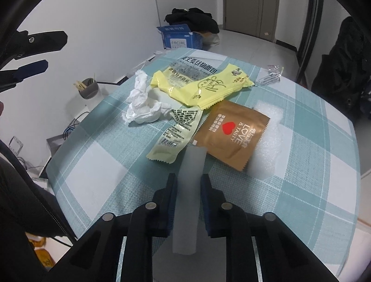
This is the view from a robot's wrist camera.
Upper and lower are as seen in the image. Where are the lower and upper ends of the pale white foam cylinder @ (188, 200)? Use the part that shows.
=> (181, 254) and (194, 146)
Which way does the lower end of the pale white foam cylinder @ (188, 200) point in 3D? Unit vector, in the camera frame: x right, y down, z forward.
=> [-0.13, 0.85, -0.51]
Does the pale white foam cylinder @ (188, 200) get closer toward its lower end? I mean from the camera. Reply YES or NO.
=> YES
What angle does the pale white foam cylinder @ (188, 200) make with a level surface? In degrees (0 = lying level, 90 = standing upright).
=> 0°
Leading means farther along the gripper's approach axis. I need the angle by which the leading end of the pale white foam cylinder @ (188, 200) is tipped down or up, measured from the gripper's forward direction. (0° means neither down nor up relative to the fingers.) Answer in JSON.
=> {"direction": "up", "degrees": 44}
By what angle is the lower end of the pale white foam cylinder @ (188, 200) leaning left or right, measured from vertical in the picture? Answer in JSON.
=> {"direction": "left", "degrees": 7}
